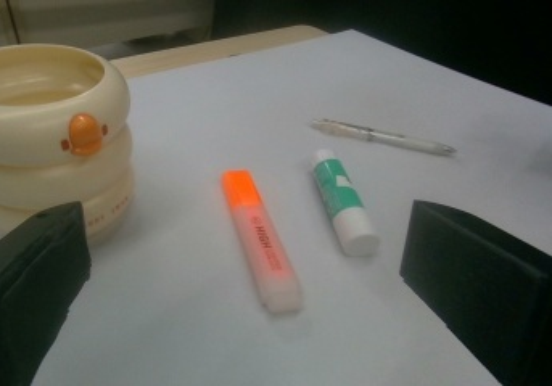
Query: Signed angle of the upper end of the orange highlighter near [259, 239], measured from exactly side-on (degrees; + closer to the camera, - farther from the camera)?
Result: -37
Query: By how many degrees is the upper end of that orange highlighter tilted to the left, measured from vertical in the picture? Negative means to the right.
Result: 21
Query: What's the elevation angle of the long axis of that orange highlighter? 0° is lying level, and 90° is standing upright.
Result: 0 deg
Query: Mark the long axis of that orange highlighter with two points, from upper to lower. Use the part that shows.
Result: [232, 169] and [288, 313]
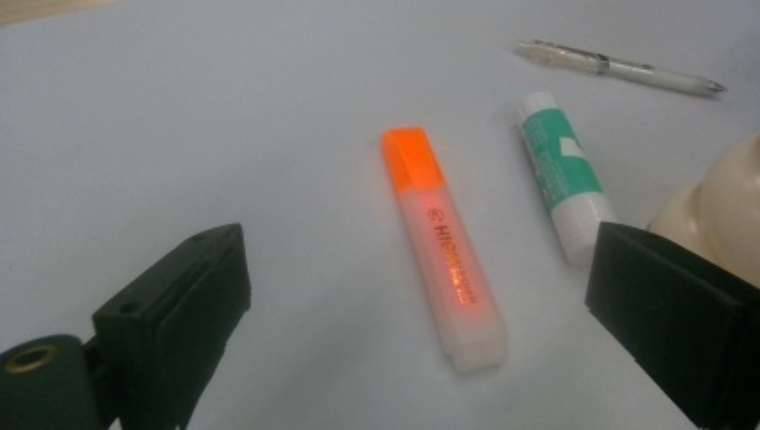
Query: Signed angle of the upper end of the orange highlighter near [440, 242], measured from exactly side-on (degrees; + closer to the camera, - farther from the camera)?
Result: -28
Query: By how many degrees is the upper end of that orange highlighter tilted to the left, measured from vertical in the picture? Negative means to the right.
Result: 19
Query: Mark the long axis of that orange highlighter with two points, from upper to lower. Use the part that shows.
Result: [401, 125] and [483, 368]
